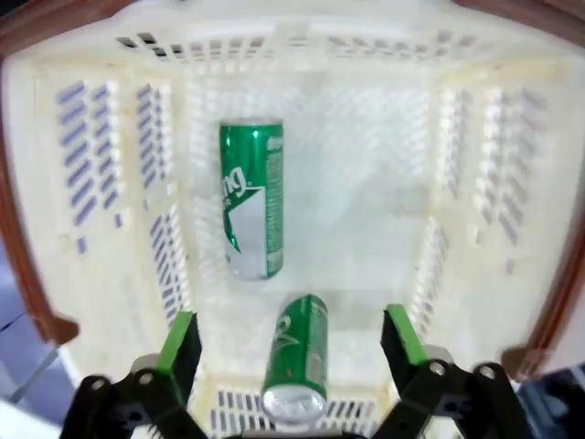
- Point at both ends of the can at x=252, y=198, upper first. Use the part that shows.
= x=250, y=118 and x=256, y=278
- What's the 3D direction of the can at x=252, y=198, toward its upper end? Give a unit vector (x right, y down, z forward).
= [0.01, -0.92, -0.39]
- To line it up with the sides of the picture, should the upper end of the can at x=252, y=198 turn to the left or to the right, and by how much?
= turn it 2° right
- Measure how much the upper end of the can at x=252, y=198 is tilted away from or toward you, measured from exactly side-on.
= 21° toward
